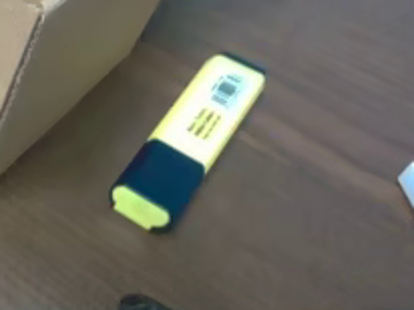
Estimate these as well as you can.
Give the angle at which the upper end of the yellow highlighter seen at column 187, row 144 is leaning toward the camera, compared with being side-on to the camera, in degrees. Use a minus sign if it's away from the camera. -50
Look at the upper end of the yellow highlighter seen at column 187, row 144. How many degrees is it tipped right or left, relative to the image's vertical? Right by 36 degrees.
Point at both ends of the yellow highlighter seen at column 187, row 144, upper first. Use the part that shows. column 246, row 62 and column 131, row 219
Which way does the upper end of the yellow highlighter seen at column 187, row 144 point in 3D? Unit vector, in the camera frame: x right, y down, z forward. [0.34, -0.56, 0.76]
